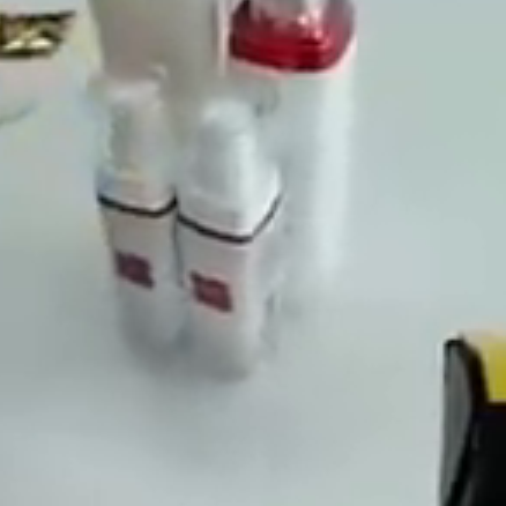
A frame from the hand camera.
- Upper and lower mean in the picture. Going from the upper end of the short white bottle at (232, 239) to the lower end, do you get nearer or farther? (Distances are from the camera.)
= farther
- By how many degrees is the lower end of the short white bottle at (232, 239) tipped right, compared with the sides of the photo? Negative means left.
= 0
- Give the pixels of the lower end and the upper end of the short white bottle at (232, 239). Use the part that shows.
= (228, 376) and (230, 101)
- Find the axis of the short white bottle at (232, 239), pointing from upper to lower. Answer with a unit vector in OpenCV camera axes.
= x=-0.01, y=0.76, z=0.65
